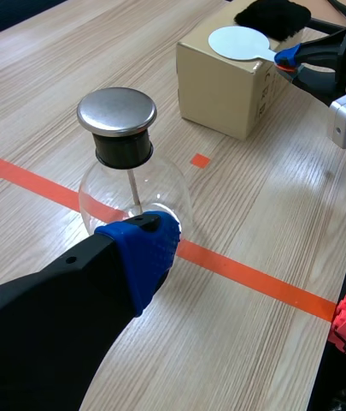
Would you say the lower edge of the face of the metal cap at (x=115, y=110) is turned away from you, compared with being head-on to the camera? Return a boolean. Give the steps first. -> Normal (right, down, forward): [-0.04, -0.59, -0.80]
Result: false
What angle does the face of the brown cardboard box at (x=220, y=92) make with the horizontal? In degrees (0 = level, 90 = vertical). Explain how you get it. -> Normal (right, down, forward): [-0.54, 0.67, -0.51]
Up: [-0.09, -0.59, -0.80]
Result: 87°
